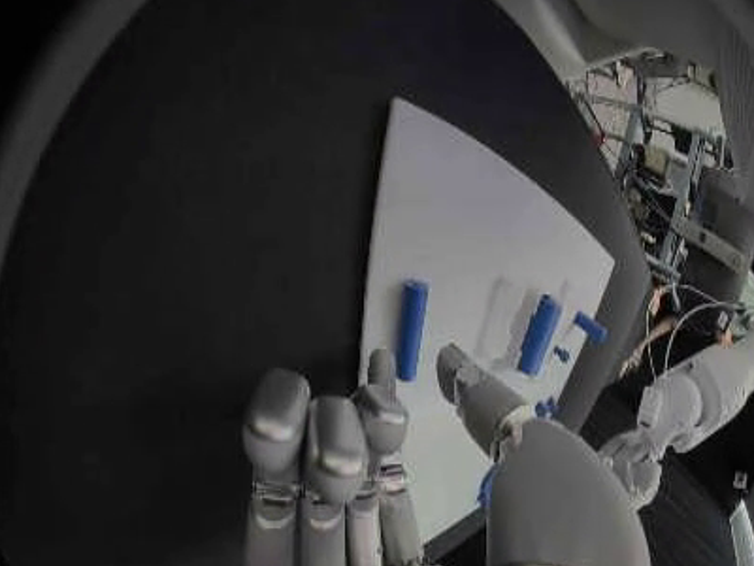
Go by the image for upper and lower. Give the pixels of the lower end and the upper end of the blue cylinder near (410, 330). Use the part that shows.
(405, 380) and (416, 280)
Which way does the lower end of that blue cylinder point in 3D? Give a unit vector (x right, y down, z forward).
[-0.07, 0.97, 0.22]
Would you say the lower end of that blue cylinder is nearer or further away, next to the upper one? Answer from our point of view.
Further away.
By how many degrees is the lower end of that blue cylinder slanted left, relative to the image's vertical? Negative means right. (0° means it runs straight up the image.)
6
